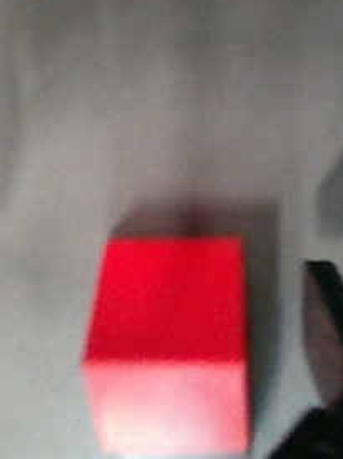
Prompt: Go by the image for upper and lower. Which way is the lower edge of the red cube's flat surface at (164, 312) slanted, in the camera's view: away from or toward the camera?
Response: Toward the camera.

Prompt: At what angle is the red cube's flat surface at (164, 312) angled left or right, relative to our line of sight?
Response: Left by 7°.

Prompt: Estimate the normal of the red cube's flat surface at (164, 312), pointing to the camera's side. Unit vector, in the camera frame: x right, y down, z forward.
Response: [-0.09, -0.72, -0.69]

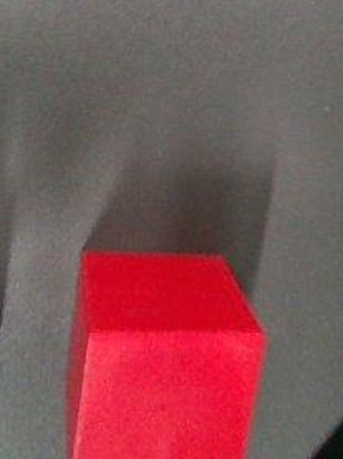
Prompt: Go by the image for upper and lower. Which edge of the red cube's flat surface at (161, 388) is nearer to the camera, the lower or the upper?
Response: The upper edge.

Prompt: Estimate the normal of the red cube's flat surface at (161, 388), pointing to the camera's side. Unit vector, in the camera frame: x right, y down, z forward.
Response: [0.16, 0.32, -0.93]

